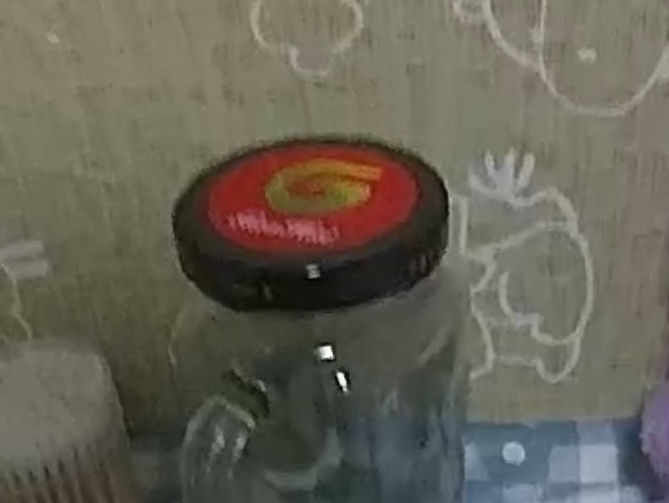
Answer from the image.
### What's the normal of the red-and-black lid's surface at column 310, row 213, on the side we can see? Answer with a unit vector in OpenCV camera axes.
[-0.06, -0.81, -0.58]

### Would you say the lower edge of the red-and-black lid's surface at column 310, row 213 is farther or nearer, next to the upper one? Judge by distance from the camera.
Nearer.

